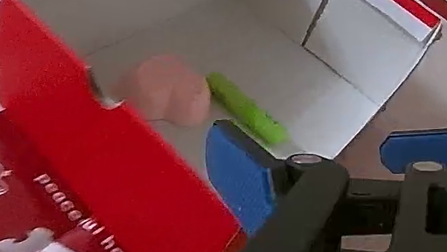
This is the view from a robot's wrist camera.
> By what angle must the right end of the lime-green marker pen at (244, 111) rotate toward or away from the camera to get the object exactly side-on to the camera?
turn it away from the camera by 14°
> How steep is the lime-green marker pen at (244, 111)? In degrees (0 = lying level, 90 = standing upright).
2°
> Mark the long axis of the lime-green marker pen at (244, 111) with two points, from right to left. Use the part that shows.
(281, 147) and (207, 75)
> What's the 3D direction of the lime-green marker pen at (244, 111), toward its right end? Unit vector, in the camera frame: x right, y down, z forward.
x=0.69, y=0.69, z=-0.24
